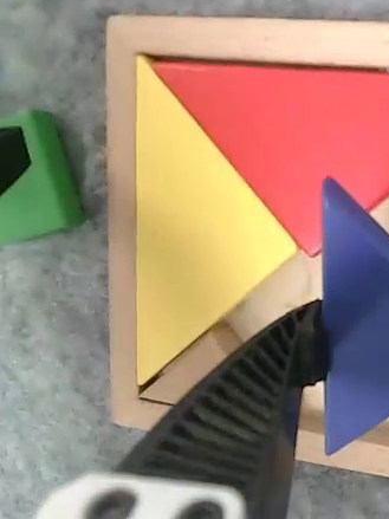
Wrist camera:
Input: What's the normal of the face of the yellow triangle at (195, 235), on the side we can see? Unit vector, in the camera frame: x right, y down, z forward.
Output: [-0.55, 0.21, -0.81]
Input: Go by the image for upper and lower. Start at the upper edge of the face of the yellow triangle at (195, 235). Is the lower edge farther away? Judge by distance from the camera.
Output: yes
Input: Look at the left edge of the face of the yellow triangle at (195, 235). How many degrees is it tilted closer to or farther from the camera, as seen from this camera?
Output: farther by 34 degrees
